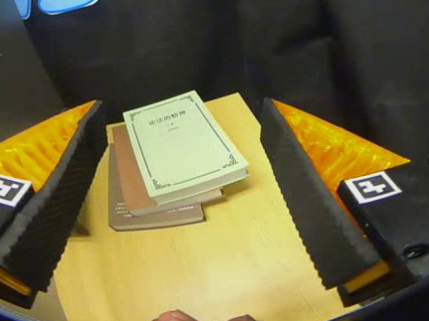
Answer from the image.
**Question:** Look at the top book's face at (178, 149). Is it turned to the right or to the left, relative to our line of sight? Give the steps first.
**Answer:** Normal (right, down, forward): [-0.14, -0.56, -0.82]
Result: left

